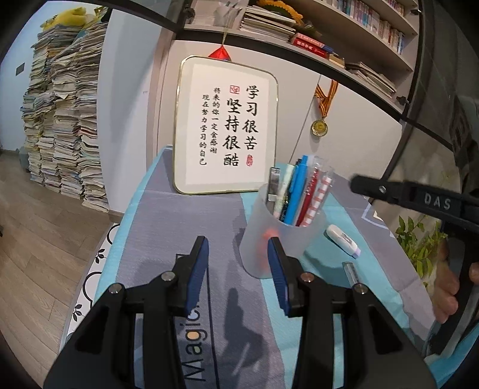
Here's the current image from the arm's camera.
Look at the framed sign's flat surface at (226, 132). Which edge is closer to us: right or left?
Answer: left
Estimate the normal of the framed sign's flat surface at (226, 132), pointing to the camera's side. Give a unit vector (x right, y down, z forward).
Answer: (0.44, 0.21, -0.87)
